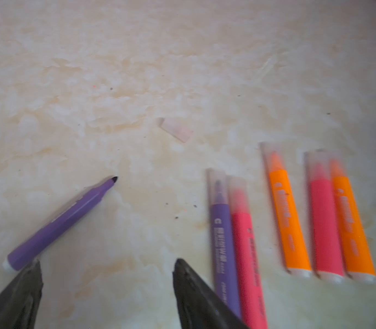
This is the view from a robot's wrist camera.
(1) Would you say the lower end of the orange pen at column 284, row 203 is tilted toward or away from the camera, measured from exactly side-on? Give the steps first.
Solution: Ends: lower column 303, row 276; upper column 268, row 141
Axis, upper to lower (right, down, forward): (0.01, 0.85, -0.52)
Result: Toward
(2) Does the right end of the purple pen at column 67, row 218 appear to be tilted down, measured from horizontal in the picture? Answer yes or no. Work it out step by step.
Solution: Ends: right column 117, row 177; left column 5, row 270
Result: No
